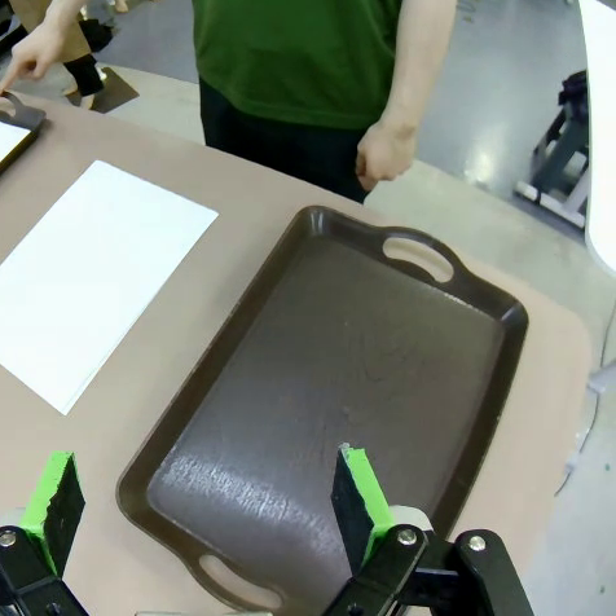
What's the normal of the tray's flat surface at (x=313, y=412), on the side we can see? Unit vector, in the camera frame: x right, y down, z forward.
x=0.06, y=-0.46, z=-0.89

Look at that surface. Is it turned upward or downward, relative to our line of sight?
up

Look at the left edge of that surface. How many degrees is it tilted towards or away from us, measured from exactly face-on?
towards by 5°

